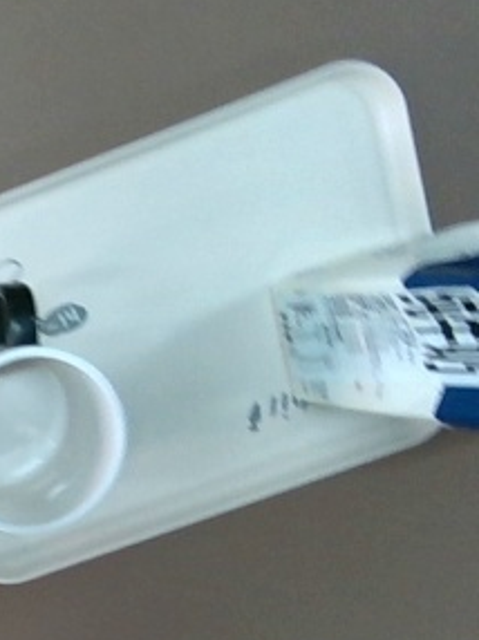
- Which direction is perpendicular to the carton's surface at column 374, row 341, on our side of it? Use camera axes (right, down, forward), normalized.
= [-0.80, 0.31, -0.52]
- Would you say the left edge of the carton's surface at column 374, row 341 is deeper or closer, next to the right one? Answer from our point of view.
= deeper
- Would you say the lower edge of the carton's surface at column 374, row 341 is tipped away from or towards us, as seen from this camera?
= away
